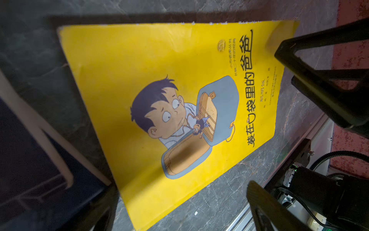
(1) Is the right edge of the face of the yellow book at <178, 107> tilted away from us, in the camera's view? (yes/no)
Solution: yes
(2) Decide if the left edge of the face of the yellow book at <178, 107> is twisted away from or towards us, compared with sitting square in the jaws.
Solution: towards us
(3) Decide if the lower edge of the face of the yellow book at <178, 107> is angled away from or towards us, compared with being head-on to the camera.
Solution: away from us
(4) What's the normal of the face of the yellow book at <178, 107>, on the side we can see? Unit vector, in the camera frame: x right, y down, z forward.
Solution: [0.49, 0.27, -0.83]
